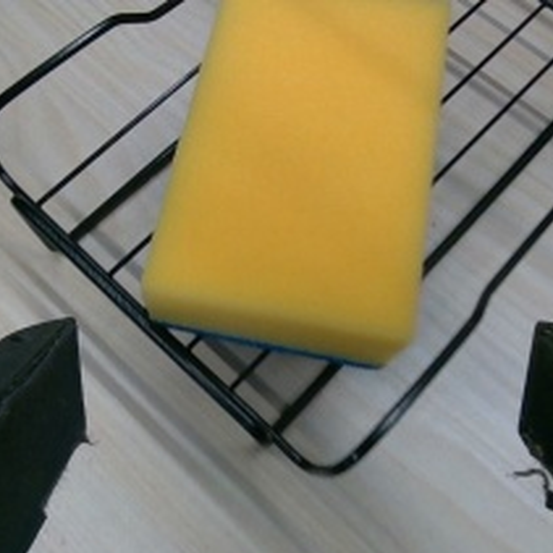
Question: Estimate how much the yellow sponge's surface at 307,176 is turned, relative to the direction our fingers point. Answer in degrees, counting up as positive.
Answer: 35

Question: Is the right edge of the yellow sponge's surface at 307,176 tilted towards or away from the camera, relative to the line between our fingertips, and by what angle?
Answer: away from the camera by 1 degree

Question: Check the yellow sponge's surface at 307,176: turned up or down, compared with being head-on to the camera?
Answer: up

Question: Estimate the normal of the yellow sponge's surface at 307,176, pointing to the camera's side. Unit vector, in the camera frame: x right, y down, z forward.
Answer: x=0.07, y=-0.36, z=-0.93

